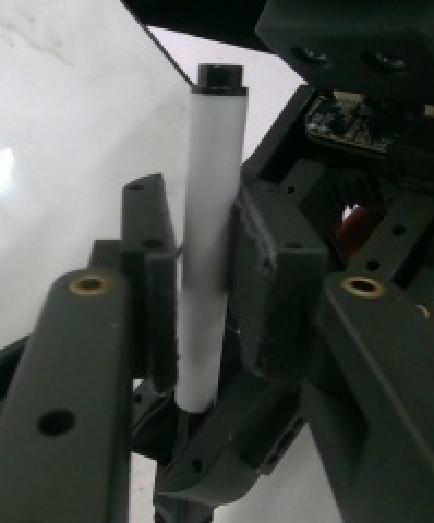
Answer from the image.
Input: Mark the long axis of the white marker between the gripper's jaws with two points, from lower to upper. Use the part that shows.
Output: (196, 412) and (223, 64)
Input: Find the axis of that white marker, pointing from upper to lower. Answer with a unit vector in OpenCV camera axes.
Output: x=-0.08, y=0.96, z=0.27
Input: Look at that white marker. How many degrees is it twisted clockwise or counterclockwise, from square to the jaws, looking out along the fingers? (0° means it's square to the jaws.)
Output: clockwise by 3°
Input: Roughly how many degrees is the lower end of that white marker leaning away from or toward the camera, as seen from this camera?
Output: away by 15°
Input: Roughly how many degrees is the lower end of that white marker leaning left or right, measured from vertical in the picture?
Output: left by 4°
